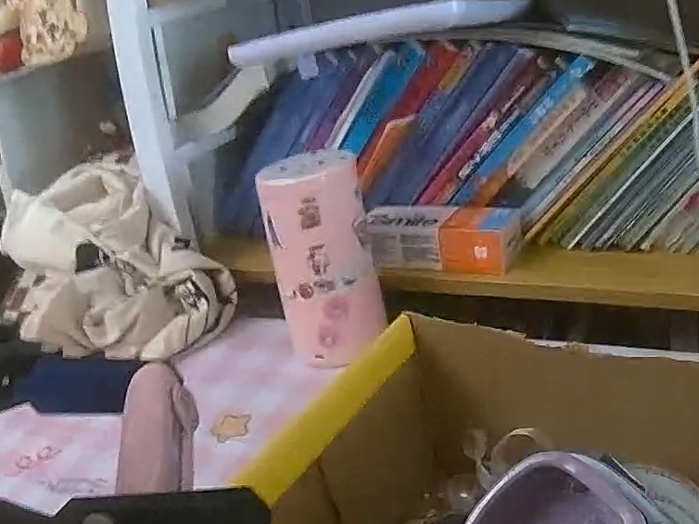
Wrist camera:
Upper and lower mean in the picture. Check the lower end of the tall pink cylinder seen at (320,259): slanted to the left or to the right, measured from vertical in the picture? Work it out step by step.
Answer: Ends: lower (348,363); upper (296,155)
Result: Right.
